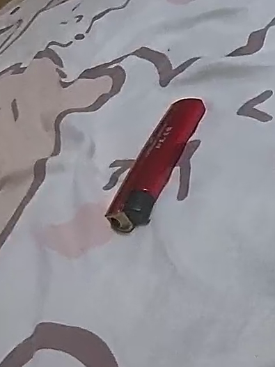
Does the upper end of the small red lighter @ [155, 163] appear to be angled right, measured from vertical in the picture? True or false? true
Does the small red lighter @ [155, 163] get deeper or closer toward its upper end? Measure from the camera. deeper
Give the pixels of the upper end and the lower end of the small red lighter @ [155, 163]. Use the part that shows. [196, 96] and [118, 232]
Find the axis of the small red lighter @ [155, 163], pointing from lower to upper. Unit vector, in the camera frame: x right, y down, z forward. (0.43, -0.71, 0.56)
